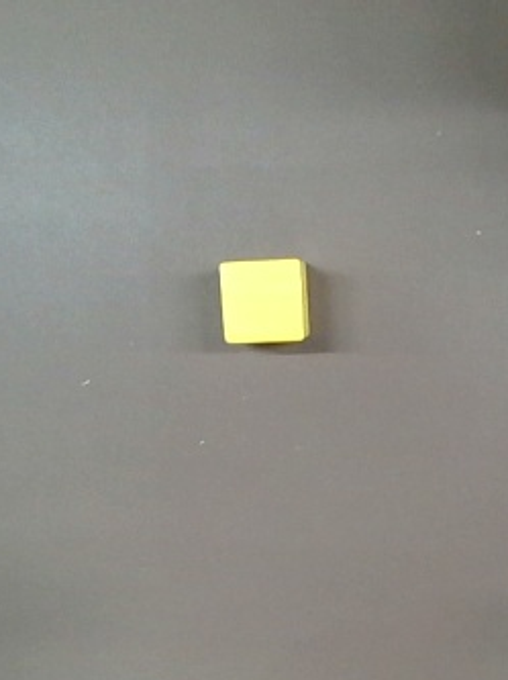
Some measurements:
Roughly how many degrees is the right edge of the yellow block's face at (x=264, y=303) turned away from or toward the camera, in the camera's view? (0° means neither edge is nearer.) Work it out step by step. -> Normal (right, down, forward): (-0.14, 0.01, -0.99)
Result: Toward by 7°.
